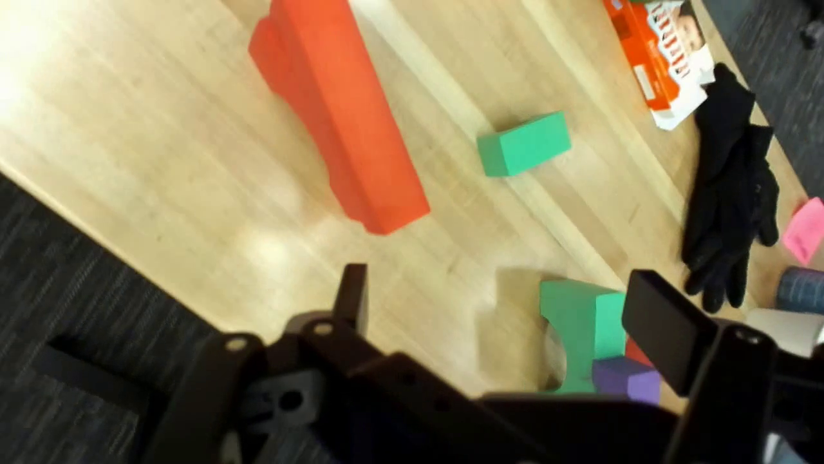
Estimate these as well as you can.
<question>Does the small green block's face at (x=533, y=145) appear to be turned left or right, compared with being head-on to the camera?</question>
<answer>Right</answer>
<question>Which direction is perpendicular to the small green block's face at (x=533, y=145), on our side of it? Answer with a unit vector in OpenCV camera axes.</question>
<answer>[0.38, 0.09, -0.92]</answer>
